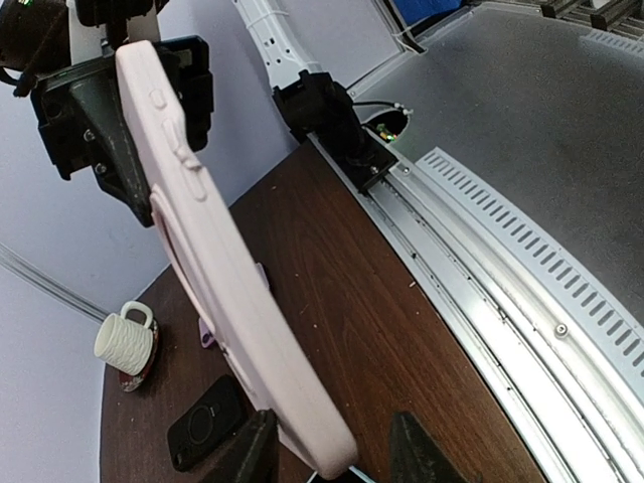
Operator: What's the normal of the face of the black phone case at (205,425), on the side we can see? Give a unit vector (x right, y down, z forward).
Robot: [-0.55, -0.53, -0.64]
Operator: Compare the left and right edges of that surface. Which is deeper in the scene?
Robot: the left edge
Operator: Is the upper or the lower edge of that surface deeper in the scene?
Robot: the upper edge
